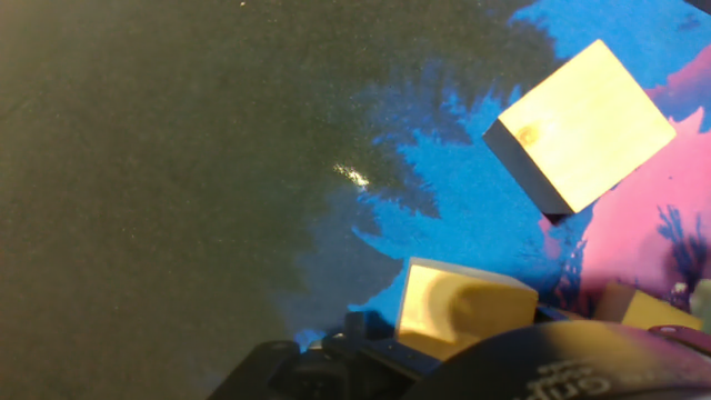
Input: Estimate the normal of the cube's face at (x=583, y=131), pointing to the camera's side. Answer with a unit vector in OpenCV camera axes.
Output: [-0.09, -0.05, -0.99]
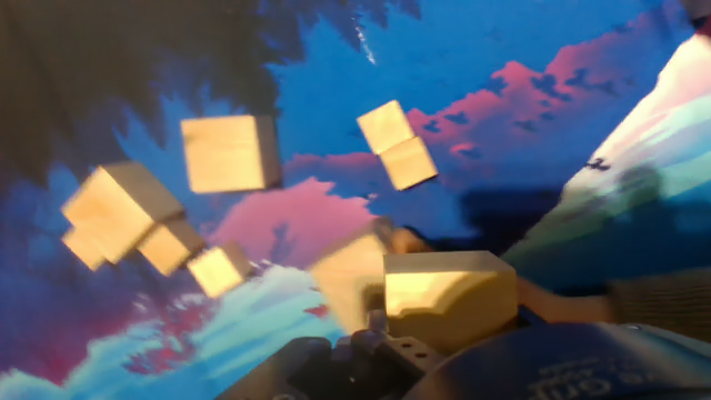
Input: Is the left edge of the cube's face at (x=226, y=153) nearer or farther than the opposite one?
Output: farther
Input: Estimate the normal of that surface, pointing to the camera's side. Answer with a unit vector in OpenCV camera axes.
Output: [-0.11, 0.17, -0.98]
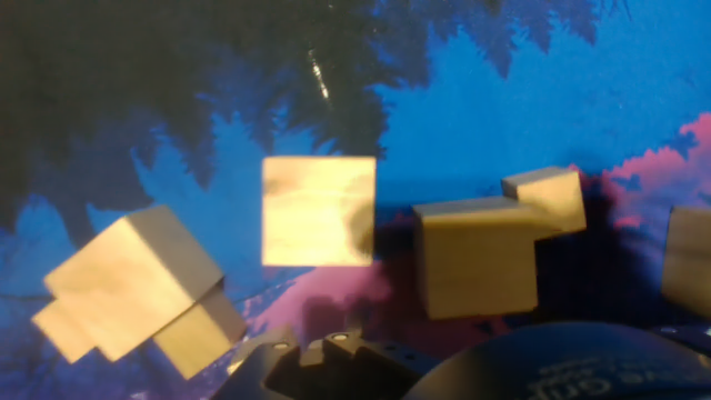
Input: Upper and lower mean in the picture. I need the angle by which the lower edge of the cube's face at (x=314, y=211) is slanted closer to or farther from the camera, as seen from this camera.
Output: farther from the camera by 7 deg
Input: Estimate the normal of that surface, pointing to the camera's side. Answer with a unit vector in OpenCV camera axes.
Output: [-0.01, 0.11, -0.99]
